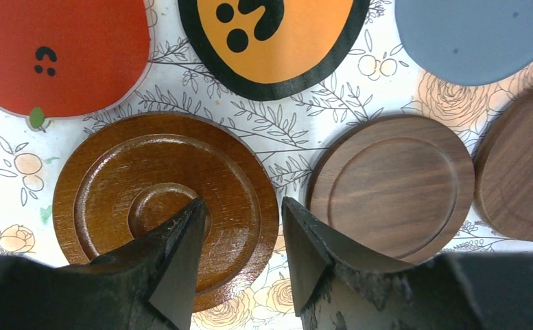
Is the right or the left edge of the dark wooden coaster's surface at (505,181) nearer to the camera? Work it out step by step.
Normal (right, down, forward): [0.16, 0.27, -0.95]
Result: Left.

